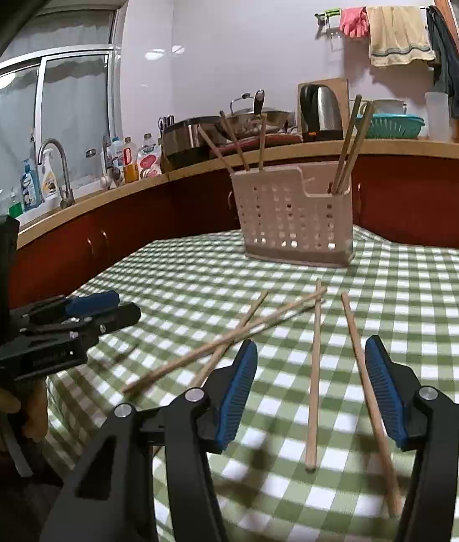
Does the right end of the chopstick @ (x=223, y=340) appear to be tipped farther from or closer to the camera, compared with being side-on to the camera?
Farther
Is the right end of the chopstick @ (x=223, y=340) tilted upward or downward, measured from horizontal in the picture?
Up
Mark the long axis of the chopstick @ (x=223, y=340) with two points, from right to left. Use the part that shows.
(x=325, y=288) and (x=122, y=390)
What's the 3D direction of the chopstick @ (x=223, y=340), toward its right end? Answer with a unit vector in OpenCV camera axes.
[0.90, -0.36, 0.25]
